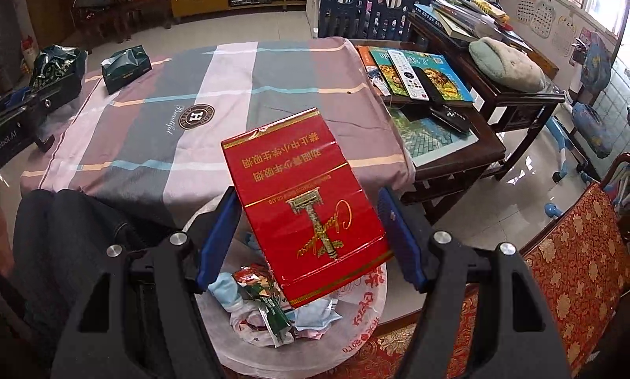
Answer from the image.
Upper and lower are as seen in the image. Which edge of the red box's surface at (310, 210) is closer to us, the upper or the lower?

lower

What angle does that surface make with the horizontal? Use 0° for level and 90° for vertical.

16 degrees

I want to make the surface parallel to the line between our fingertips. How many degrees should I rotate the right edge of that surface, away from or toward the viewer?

turn it 5 degrees toward the viewer

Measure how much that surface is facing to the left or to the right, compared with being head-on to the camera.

5 degrees right

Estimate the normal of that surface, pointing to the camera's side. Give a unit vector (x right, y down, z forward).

(0.10, -0.25, -0.96)

